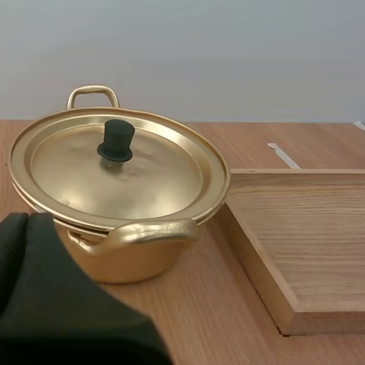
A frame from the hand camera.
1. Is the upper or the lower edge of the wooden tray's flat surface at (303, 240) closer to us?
The lower edge
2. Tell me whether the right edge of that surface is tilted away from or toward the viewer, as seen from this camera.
Away
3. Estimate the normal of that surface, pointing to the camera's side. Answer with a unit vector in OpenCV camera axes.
[0.20, -0.80, -0.57]
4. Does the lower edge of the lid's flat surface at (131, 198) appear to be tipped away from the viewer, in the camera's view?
Nope
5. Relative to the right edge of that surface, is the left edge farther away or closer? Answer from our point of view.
Closer
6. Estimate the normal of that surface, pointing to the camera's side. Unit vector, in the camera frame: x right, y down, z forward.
[0.20, -0.80, -0.57]
